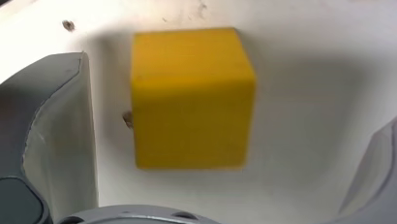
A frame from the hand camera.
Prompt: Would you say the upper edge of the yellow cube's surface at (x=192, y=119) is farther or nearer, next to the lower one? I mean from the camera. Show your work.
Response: Normal (right, down, forward): x=0.11, y=0.55, z=-0.82
Result: nearer

